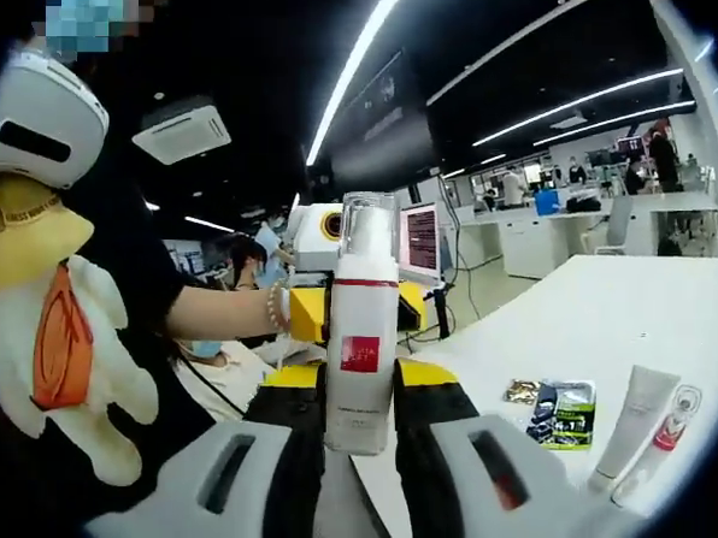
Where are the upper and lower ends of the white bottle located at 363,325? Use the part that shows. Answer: 370,193 and 355,454
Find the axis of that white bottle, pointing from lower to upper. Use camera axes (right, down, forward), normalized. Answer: [0.06, -0.98, 0.18]
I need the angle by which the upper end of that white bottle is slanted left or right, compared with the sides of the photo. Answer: 3 deg right.
